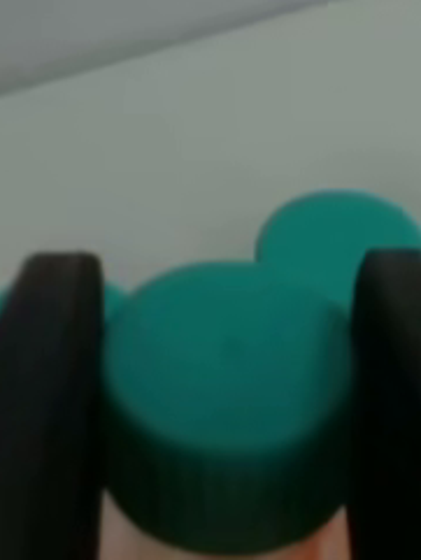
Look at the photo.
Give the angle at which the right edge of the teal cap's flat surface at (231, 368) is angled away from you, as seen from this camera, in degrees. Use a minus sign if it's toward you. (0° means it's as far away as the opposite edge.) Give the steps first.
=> Normal (right, down, forward): x=0.05, y=-0.78, z=-0.62
Result: 5
